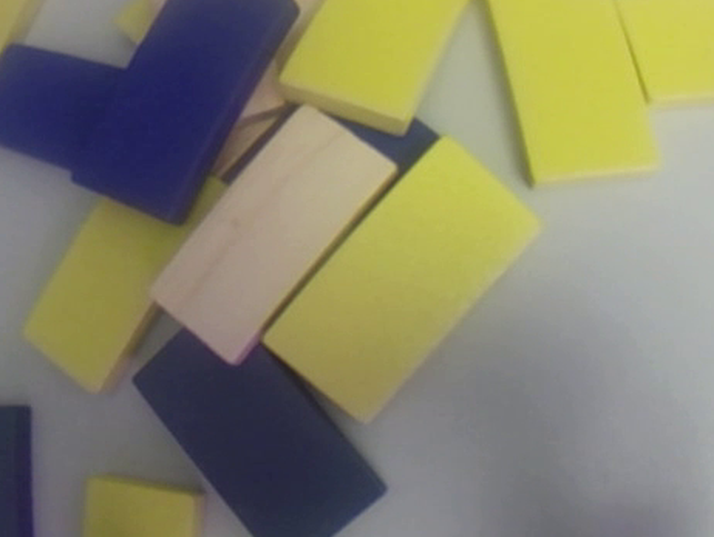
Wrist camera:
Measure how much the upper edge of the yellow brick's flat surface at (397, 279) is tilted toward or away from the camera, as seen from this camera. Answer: away from the camera by 1 deg
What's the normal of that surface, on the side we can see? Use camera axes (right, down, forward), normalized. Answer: (-0.02, -0.04, -1.00)
